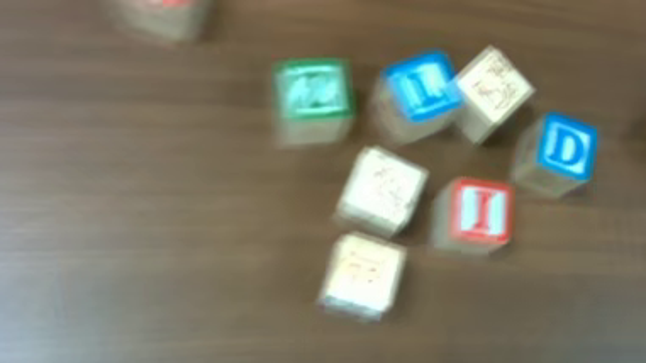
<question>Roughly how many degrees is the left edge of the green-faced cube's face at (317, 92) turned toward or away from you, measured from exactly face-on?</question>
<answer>2° toward me</answer>
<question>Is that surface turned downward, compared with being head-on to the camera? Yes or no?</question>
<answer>no</answer>
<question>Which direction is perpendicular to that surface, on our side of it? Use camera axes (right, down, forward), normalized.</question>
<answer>(0.04, -0.31, -0.95)</answer>
